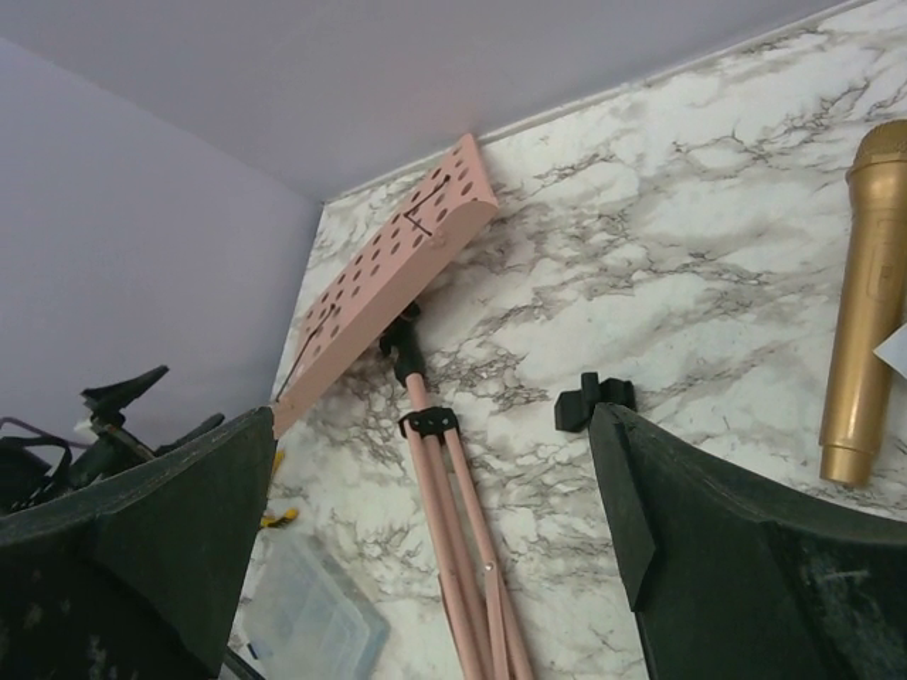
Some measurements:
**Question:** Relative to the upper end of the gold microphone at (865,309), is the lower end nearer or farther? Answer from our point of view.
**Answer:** Nearer.

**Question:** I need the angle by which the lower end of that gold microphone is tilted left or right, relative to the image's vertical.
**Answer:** Left by 5 deg.

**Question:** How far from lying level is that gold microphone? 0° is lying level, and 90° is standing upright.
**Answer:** 4 deg.

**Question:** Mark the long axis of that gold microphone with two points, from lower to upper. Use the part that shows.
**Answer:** (851,485) and (879,123)

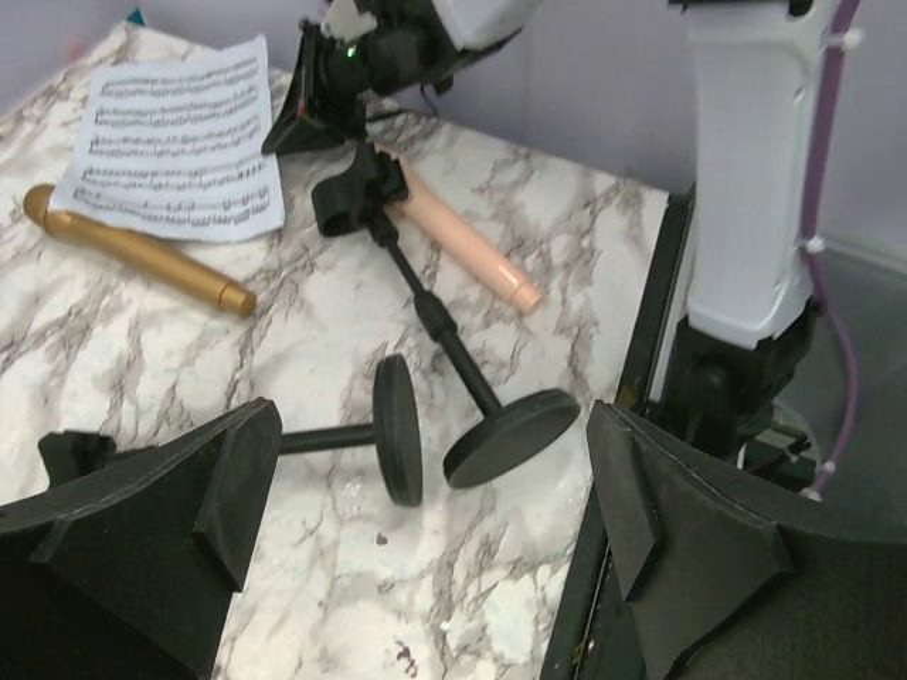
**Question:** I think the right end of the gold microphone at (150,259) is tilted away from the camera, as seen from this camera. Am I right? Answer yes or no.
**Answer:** No.

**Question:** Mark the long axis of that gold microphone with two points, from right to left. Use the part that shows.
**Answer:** (256,305) and (21,203)

